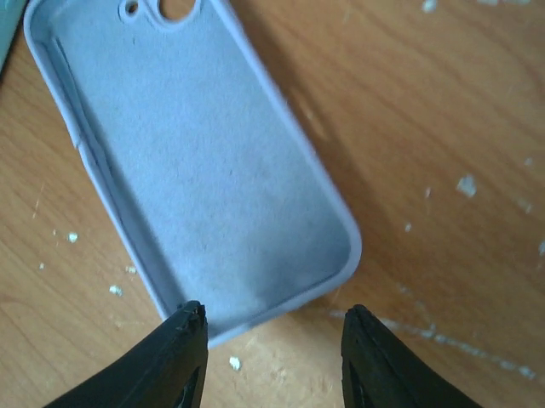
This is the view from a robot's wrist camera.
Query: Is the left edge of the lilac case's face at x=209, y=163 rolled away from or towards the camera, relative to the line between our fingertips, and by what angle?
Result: away by 13 degrees
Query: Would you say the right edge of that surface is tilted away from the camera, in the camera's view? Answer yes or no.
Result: no
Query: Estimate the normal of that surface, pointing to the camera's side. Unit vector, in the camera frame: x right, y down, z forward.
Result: [-0.25, 0.03, -0.97]
